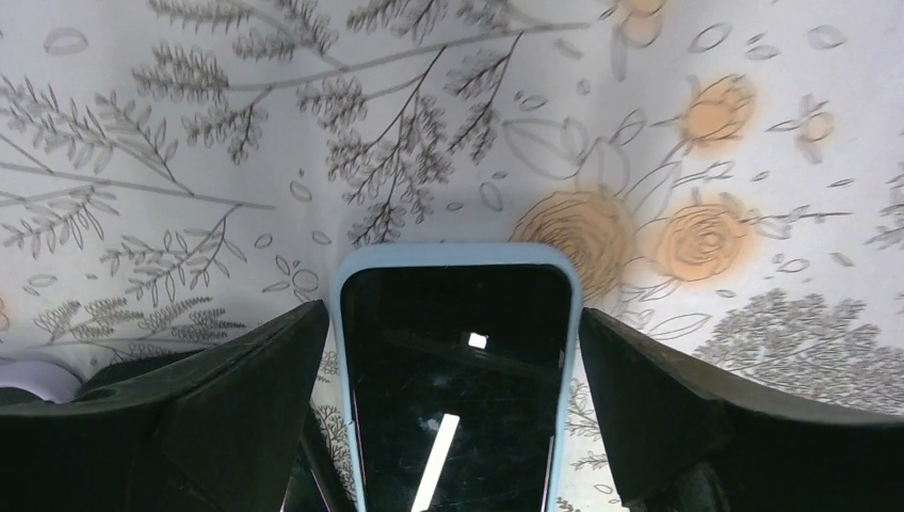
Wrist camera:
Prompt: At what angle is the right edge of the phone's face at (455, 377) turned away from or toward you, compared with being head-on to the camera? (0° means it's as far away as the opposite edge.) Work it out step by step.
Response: Normal (right, down, forward): [-0.01, 0.37, -0.93]
Result: 0 degrees

